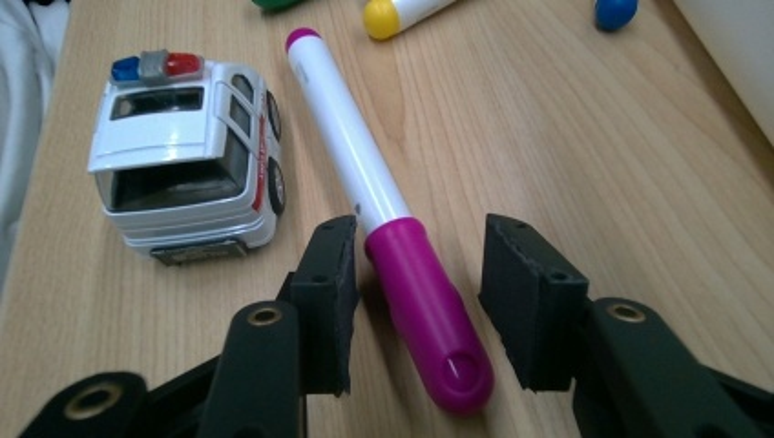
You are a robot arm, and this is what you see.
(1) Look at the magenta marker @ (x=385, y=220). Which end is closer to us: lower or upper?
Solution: the lower end
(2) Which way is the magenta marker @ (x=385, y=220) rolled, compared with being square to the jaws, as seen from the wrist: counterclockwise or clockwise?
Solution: counterclockwise
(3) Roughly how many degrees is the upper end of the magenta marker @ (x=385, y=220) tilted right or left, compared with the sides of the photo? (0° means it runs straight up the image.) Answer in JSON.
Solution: {"direction": "left", "degrees": 25}
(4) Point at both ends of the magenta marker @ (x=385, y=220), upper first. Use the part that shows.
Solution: (x=297, y=29) and (x=473, y=412)
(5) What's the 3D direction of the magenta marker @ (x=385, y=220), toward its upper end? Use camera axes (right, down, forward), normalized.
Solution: (-0.38, -0.82, 0.43)
